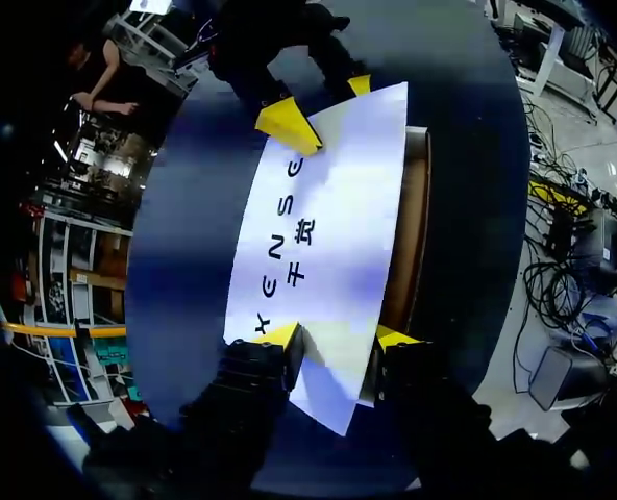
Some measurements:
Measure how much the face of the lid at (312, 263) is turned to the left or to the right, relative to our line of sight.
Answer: 41° left
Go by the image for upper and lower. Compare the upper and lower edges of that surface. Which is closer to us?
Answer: lower
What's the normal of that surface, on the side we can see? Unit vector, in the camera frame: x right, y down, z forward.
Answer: [-0.66, -0.20, -0.73]
